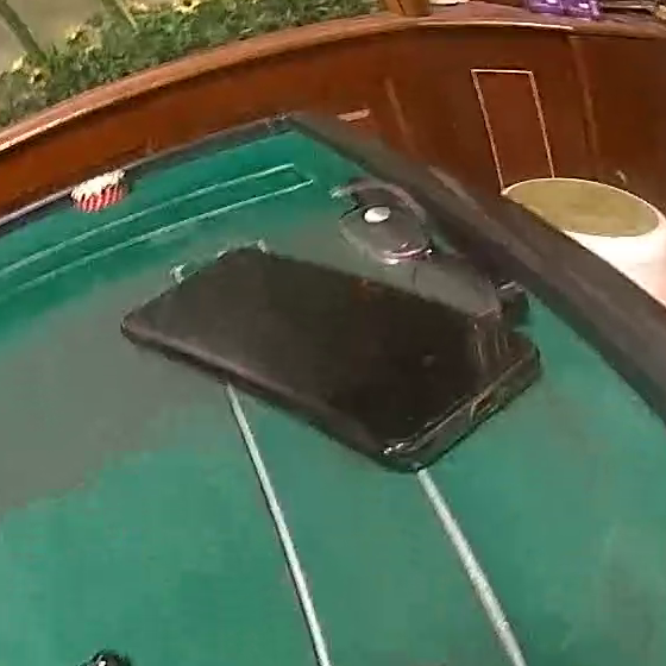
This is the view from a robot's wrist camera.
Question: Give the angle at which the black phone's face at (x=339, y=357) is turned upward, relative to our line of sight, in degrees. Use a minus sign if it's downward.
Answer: 57

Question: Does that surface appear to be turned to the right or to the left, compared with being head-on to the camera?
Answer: To the left.

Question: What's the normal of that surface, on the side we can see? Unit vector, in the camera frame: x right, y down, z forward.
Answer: (-0.22, -0.83, -0.51)

